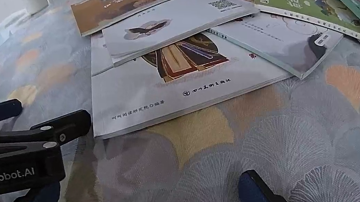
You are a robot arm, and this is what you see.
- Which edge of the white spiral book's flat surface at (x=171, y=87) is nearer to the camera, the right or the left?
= The right edge
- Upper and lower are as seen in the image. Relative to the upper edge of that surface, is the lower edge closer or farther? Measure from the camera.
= Closer
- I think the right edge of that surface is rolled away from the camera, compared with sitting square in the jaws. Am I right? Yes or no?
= No
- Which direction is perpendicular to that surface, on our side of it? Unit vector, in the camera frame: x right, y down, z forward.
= [-0.12, -0.68, -0.73]
